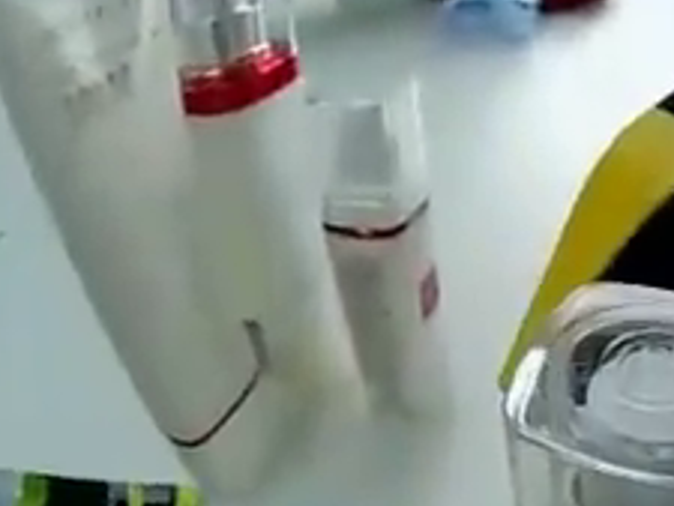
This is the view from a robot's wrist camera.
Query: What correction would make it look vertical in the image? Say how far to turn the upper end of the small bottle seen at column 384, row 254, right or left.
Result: turn it 8 degrees right
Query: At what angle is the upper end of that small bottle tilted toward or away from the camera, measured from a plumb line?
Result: 6 degrees away
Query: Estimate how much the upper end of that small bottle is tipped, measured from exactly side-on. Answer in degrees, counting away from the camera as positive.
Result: -28
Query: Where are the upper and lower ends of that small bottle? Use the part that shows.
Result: column 366, row 90 and column 412, row 419
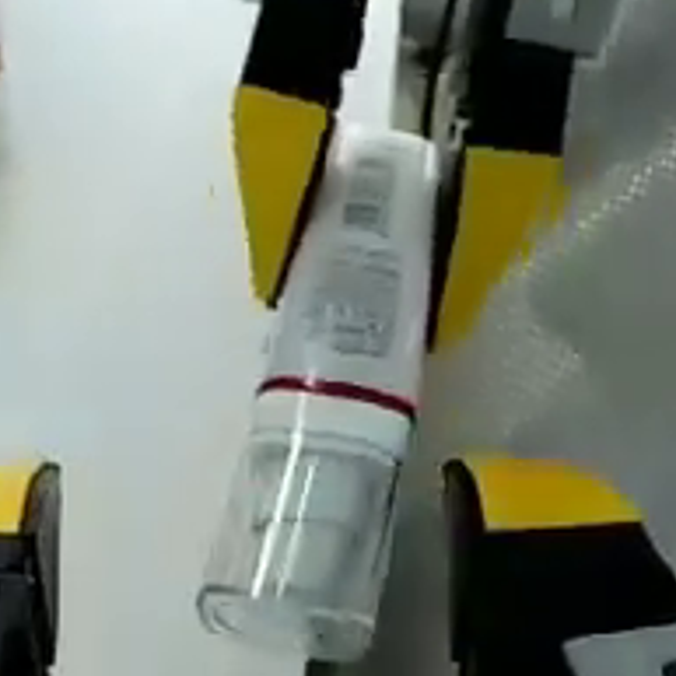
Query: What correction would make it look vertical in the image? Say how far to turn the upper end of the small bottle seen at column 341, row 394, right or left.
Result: turn it 12 degrees left
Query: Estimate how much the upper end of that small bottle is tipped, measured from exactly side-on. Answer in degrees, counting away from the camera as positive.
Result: 38
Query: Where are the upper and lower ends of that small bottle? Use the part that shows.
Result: column 388, row 130 and column 280, row 652
